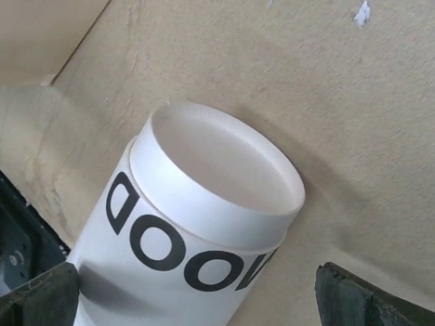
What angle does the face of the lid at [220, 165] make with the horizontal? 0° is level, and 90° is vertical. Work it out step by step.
Normal (right, down, forward): (0.49, -0.71, -0.50)
Up: (-0.61, 0.25, -0.75)
Result: 84°

